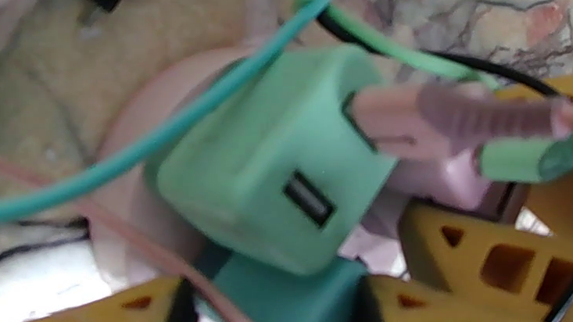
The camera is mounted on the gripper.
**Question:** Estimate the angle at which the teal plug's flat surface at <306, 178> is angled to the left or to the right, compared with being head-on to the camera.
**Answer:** To the right by 36°

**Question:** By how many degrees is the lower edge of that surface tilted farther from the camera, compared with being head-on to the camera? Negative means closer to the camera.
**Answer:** 9

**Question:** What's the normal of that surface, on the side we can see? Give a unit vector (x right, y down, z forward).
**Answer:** (0.55, 0.10, -0.83)

